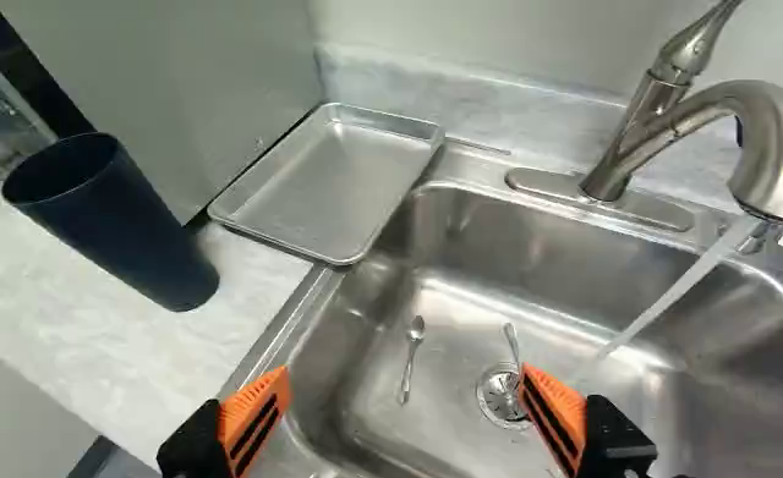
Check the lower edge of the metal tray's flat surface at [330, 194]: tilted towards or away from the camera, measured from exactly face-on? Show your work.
Normal (right, down, forward): [-0.05, -0.69, -0.72]
Result: Towards.
